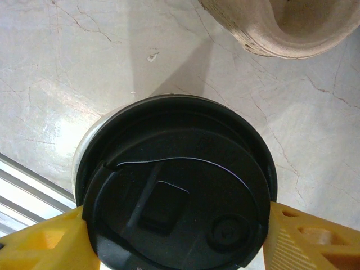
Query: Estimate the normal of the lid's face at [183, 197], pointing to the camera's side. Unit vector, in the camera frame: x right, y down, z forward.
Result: (0.07, 0.23, -0.97)
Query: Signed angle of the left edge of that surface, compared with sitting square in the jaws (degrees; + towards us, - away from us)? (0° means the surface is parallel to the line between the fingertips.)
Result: 4
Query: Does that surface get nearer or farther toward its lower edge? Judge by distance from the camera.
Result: Farther
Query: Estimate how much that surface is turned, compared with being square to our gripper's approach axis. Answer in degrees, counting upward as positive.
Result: 13
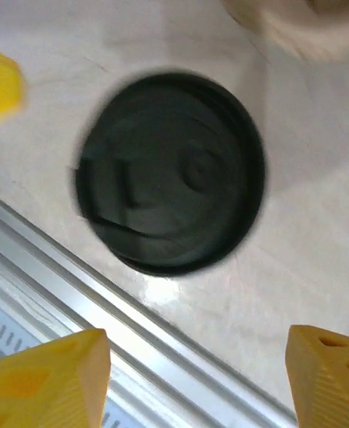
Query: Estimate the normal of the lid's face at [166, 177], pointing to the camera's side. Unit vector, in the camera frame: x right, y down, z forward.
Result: (-0.32, 0.11, -0.94)
